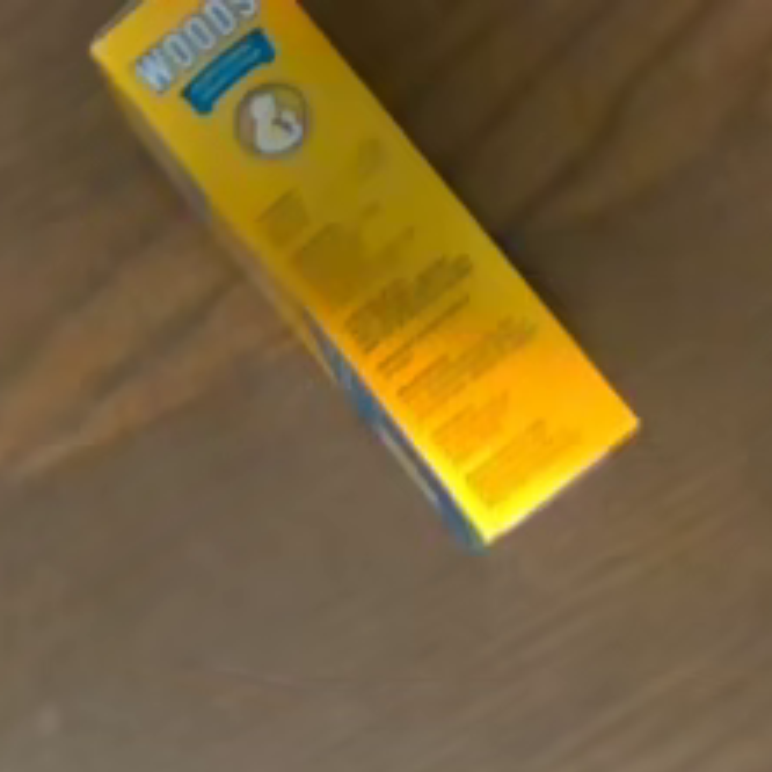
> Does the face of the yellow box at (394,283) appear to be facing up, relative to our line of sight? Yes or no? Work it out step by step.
Normal (right, down, forward): x=0.00, y=-0.19, z=-0.98
Result: yes
